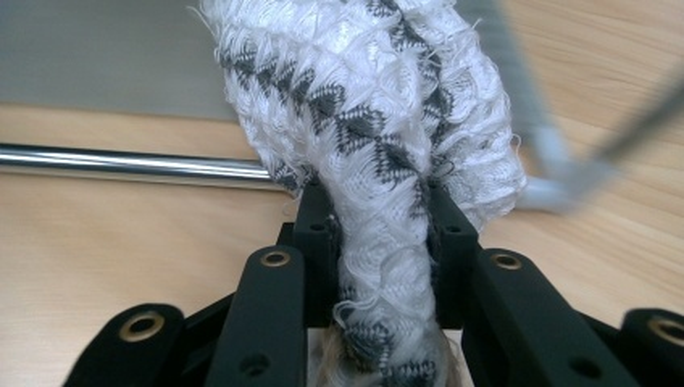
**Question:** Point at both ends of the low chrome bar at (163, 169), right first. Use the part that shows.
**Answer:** (282, 178) and (0, 156)

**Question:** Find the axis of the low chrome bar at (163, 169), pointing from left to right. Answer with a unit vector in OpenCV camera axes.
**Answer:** [1.00, 0.08, 0.03]

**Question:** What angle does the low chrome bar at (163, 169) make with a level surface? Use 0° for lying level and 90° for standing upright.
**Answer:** 2°

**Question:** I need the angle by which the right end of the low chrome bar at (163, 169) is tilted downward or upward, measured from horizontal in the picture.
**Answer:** down by 4°

